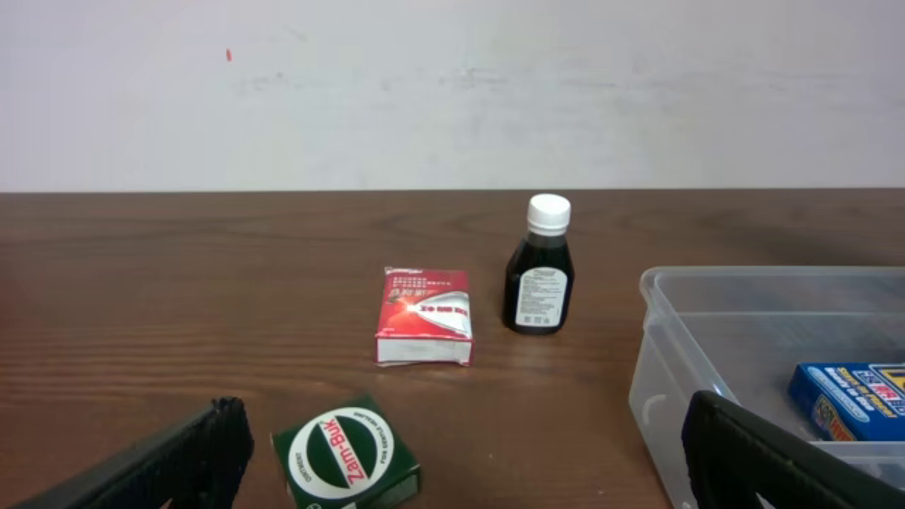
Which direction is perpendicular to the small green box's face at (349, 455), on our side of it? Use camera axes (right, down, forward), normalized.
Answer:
x=0.05, y=-0.85, z=-0.53
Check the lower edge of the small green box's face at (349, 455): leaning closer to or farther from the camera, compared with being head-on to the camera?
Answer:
closer
